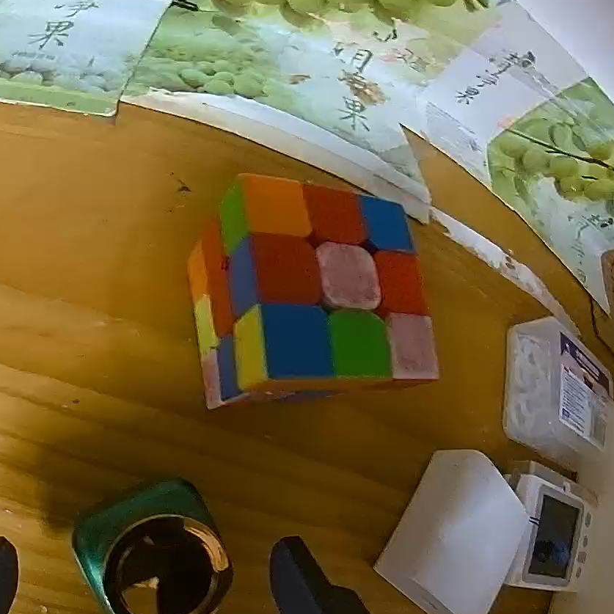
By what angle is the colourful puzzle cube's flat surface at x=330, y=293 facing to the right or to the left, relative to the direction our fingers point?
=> to the right by 6 degrees
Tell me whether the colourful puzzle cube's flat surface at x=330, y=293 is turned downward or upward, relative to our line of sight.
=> upward
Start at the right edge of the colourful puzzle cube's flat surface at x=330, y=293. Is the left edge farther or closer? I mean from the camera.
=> closer
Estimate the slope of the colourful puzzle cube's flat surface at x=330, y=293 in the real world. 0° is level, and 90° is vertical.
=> 1 degree
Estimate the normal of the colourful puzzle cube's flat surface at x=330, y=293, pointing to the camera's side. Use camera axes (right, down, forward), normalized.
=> x=0.45, y=-0.31, z=-0.84
